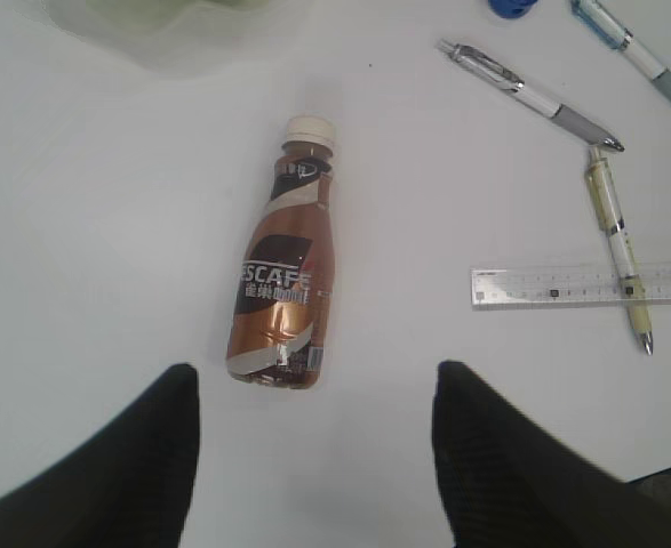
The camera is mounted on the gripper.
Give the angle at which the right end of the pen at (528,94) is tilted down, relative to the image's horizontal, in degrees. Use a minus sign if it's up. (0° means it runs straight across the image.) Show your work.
Ends: right (621,153); left (440,39)
Result: 32
